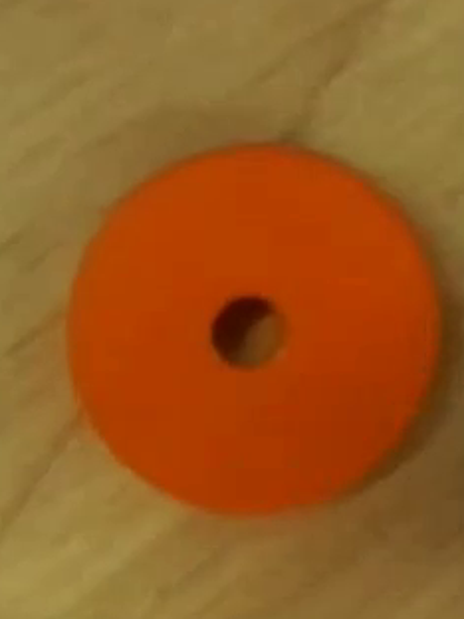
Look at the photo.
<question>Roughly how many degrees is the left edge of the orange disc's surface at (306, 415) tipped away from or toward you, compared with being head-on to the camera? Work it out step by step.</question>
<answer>Normal (right, down, forward): [0.04, 0.03, -1.00]
Result: toward me by 5 degrees</answer>
